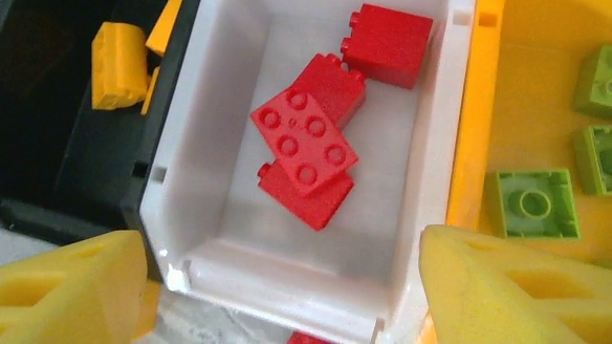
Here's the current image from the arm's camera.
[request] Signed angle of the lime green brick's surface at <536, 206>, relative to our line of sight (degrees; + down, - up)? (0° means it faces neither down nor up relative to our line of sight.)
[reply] -2
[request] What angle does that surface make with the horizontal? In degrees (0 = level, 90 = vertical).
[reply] 1 degree
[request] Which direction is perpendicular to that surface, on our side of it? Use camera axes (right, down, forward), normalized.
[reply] (-0.17, -0.09, -0.98)
